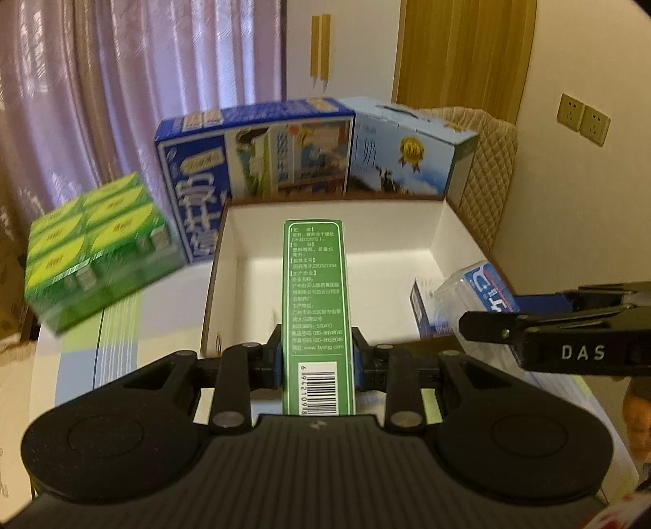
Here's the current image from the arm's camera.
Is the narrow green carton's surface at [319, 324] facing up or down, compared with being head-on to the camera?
Up.
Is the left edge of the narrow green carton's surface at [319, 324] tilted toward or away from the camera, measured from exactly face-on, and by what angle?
Toward by 1°.
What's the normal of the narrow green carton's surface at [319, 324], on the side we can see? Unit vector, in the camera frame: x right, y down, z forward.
(0.04, -0.45, -0.89)
